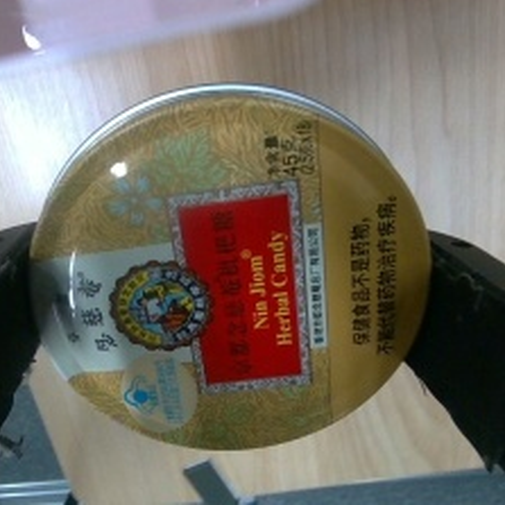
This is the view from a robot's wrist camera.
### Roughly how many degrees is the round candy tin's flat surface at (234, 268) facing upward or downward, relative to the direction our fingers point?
down by 1 deg

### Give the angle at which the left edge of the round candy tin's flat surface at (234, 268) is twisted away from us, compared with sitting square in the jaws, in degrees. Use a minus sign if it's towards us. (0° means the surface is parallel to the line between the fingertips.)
1

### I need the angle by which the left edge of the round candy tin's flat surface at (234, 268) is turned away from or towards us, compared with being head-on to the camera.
towards by 7 deg

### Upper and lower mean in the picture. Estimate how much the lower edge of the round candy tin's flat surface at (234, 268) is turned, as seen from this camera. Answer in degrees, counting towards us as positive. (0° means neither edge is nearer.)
-23

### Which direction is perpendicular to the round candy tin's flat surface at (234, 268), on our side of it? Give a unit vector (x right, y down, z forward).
(0.15, 0.35, -0.92)

